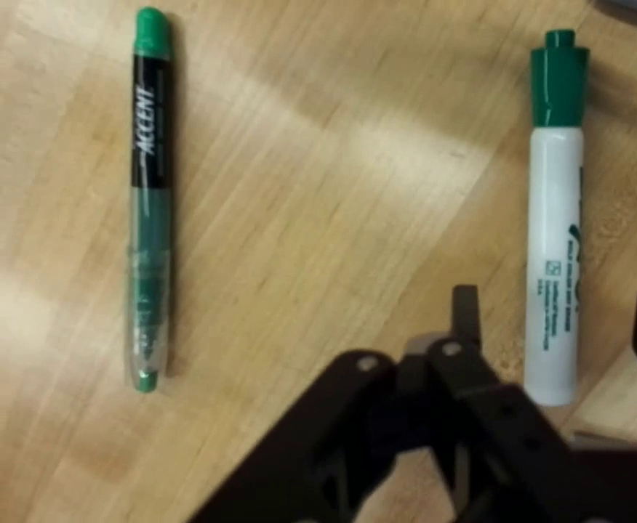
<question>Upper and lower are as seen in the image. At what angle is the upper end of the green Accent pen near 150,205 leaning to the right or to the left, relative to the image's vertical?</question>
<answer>right by 1°</answer>
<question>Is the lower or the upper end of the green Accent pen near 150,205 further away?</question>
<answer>lower</answer>
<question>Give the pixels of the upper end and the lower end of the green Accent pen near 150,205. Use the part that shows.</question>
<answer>155,8 and 146,392</answer>
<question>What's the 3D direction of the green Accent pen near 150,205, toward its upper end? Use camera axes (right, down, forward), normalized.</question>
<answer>(0.09, -0.97, -0.25)</answer>
